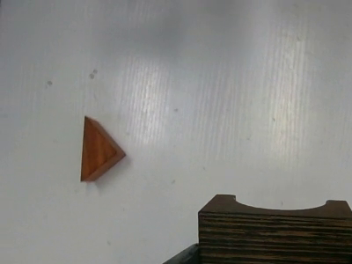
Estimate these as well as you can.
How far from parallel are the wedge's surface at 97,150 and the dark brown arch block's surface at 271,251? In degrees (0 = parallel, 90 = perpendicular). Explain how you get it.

Normal (right, down, forward): x=-0.15, y=-0.15, z=-0.98
Other normal: x=-0.33, y=0.04, z=-0.94
Result: 15 deg

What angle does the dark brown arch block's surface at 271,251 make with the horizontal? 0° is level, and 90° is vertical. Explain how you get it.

Normal (right, down, forward): x=-0.33, y=0.04, z=-0.94
Up: x=-0.16, y=-0.14, z=-0.98
Result: 14 deg

